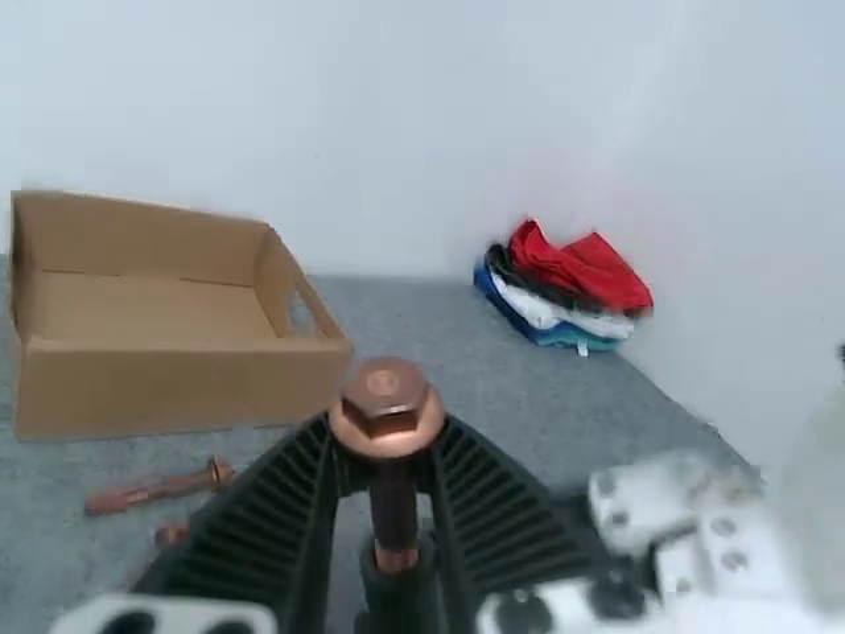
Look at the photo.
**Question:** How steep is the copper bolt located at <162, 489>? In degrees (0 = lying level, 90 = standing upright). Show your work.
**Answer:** Ends: left <84, 508>; right <234, 472>
Axis, right to left (right, down, forward): (-0.77, 0.07, -0.64)
Up: (0.39, -0.81, -0.43)
Result: 5°

